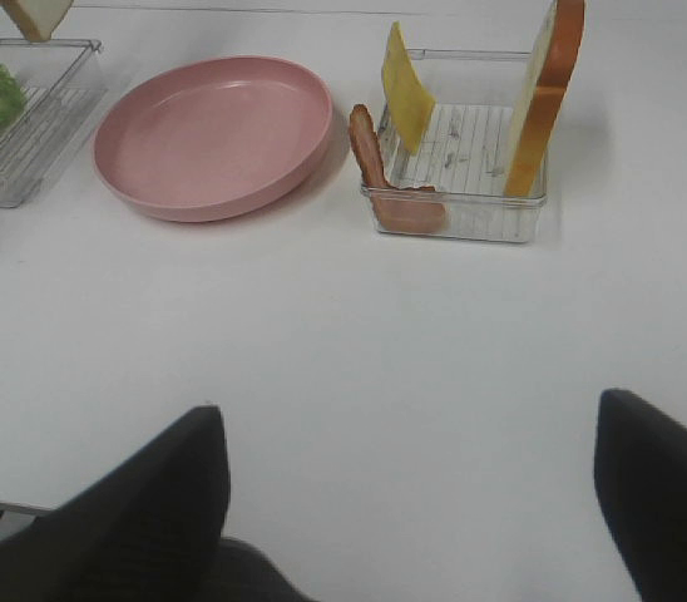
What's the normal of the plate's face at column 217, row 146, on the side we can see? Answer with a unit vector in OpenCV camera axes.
(-0.12, -0.59, -0.80)
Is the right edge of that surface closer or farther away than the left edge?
Closer
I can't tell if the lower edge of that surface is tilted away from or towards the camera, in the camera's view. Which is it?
Towards
